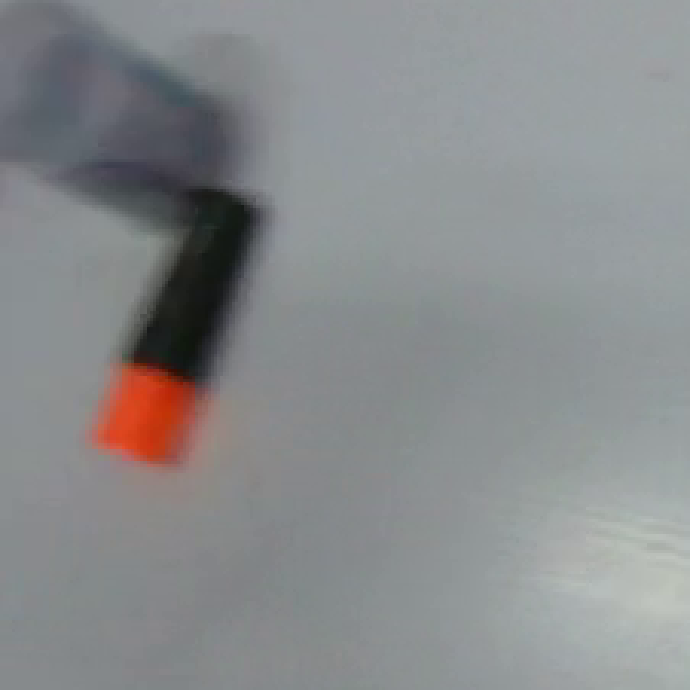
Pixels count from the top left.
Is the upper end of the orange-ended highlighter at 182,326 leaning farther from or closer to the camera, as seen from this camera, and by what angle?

5° farther

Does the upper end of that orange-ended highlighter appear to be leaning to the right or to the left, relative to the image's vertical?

right

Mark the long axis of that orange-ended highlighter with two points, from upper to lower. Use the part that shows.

235,194 and 129,457

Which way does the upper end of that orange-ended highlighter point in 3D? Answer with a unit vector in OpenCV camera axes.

[0.37, -0.92, 0.11]

